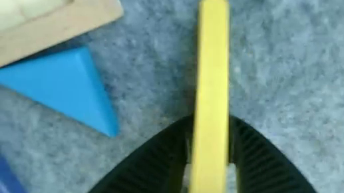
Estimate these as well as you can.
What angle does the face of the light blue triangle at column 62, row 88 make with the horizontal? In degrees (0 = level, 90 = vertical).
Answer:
2 degrees.
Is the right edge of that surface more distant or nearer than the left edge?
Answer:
Nearer.
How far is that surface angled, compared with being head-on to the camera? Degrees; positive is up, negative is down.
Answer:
-30
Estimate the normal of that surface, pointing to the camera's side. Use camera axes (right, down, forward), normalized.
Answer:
[-0.15, 0.48, -0.87]
